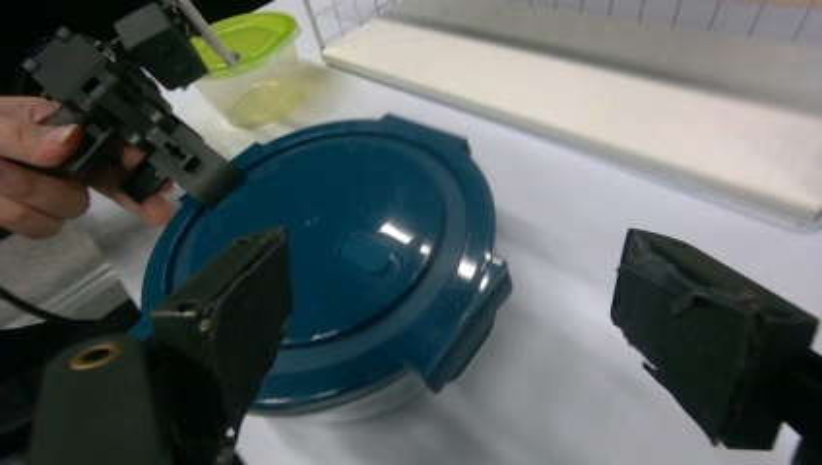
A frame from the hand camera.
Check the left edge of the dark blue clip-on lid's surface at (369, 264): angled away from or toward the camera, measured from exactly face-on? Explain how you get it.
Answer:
Normal (right, down, forward): [-0.18, -0.65, -0.74]
Result: away
